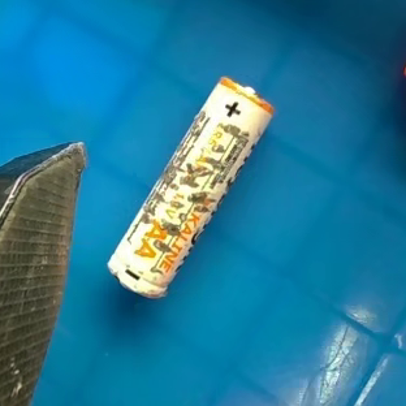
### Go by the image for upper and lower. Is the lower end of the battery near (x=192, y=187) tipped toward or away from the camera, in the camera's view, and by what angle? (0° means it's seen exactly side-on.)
6° away

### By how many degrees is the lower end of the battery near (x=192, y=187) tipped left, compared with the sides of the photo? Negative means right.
32

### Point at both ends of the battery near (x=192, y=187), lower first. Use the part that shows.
(x=128, y=289) and (x=253, y=90)

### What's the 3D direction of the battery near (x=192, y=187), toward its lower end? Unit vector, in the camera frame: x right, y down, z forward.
[-0.53, 0.84, 0.12]

